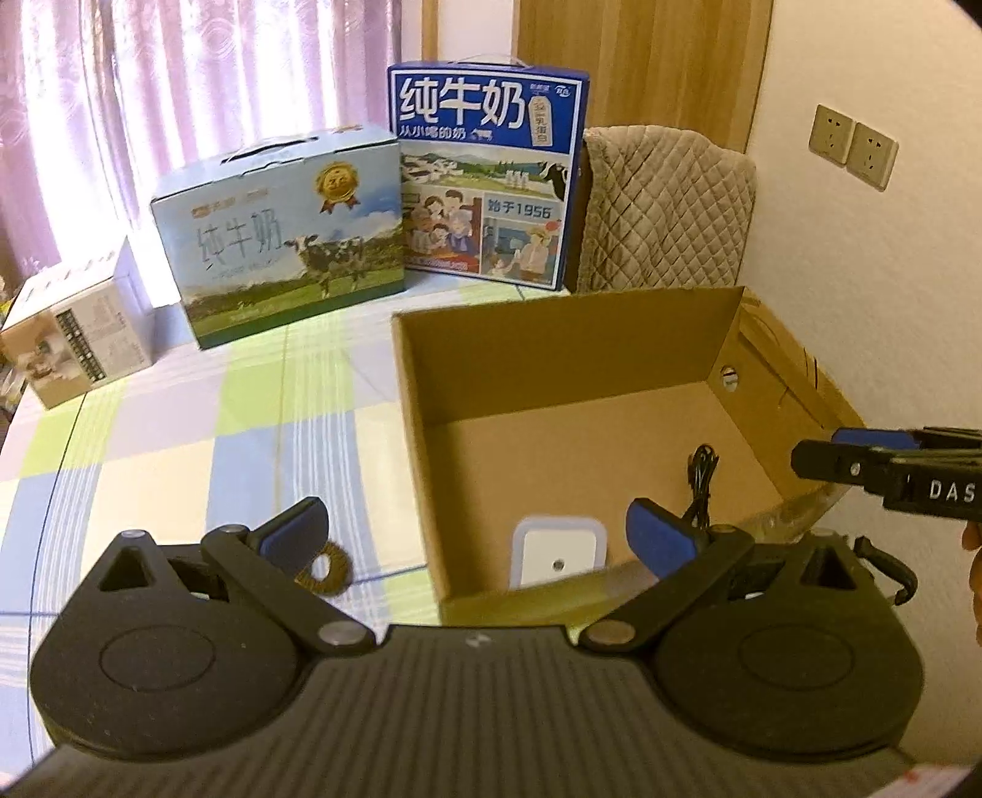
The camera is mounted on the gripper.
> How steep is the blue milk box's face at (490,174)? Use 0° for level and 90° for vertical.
89 degrees
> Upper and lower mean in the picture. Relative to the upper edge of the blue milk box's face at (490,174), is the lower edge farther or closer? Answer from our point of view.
Farther
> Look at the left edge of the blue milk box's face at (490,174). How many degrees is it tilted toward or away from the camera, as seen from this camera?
Away by 12 degrees
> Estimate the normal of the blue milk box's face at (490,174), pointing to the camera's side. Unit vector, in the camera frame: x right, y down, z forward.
(-0.20, 0.69, -0.69)
